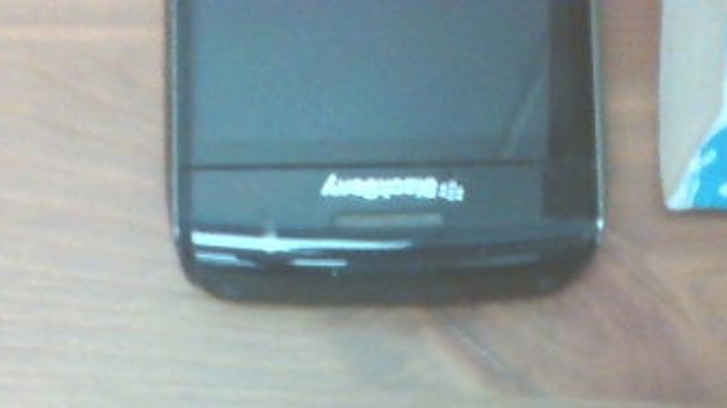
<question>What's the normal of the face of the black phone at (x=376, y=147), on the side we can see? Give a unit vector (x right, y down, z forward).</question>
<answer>[0.06, -0.34, -0.94]</answer>
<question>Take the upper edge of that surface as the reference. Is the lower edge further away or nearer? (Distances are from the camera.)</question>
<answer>nearer</answer>
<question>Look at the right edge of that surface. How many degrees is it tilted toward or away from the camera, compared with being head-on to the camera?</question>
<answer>away from the camera by 4°</answer>
